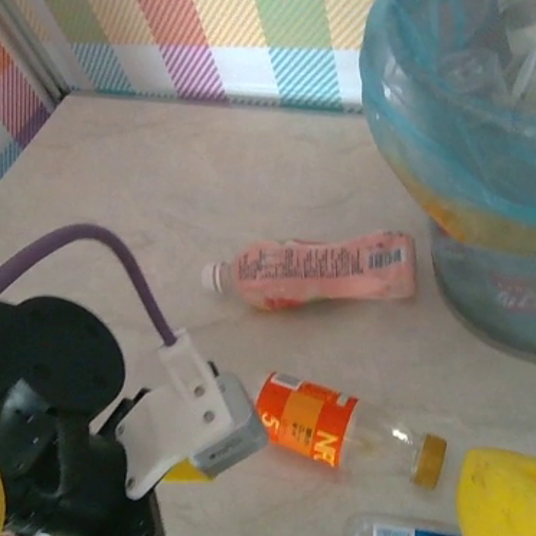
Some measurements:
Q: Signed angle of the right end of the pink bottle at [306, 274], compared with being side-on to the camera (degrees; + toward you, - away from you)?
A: 11
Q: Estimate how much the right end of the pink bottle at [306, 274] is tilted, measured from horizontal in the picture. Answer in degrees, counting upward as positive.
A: 2
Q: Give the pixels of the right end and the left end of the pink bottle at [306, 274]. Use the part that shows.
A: [415, 269] and [202, 278]
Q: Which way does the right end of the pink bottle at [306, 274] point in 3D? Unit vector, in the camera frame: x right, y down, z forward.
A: (0.97, -0.05, -0.24)
